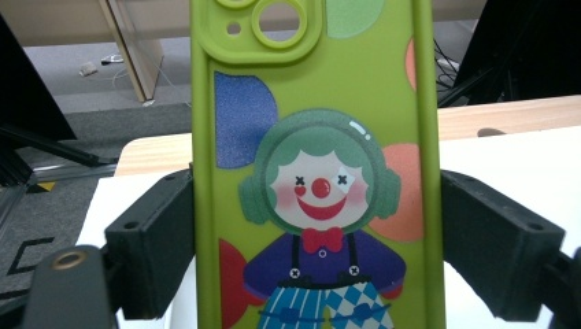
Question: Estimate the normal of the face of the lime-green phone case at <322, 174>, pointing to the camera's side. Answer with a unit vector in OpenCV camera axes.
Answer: x=0.01, y=-0.01, z=-1.00

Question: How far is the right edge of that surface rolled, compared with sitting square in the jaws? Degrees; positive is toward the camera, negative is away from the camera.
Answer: -1

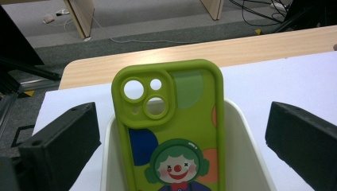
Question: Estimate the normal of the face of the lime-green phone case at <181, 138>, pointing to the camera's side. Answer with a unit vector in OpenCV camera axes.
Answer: x=0.08, y=0.22, z=-0.97

